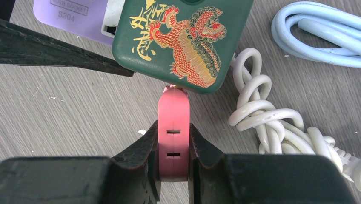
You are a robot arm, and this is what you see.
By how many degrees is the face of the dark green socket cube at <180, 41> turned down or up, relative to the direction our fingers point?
Up by 43 deg.
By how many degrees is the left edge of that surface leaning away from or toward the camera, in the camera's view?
Away from the camera by 3 deg.
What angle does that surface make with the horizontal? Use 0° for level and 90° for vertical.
5 deg.
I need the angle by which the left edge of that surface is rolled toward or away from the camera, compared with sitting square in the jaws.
Away from the camera by 3 deg.
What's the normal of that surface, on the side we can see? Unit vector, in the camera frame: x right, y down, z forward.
(-0.04, 0.11, -0.99)
